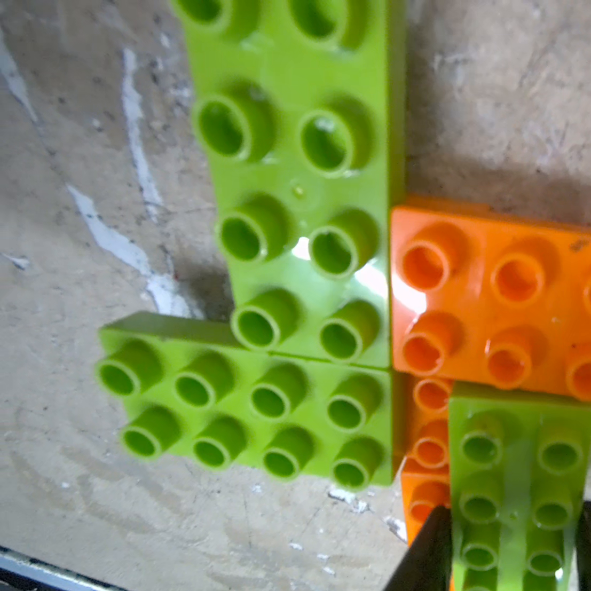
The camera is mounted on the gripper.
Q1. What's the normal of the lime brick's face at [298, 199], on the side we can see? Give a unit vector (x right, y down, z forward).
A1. (-0.52, 0.35, -0.78)

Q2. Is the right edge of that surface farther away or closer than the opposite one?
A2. closer

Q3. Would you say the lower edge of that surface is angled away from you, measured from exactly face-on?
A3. yep

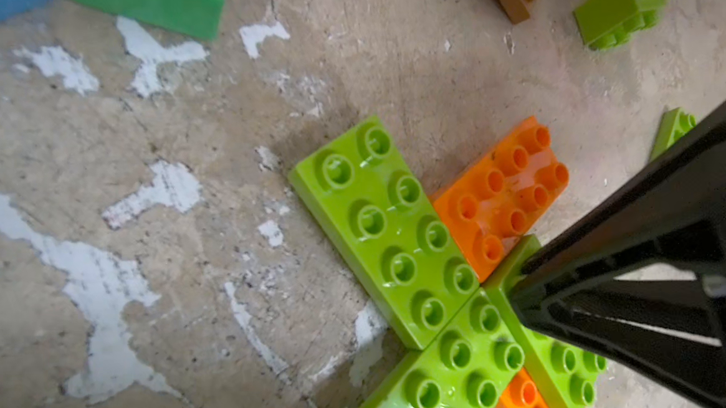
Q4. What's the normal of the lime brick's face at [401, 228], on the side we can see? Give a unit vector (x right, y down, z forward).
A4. (0.36, -0.21, -0.91)

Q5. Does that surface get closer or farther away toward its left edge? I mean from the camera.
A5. closer

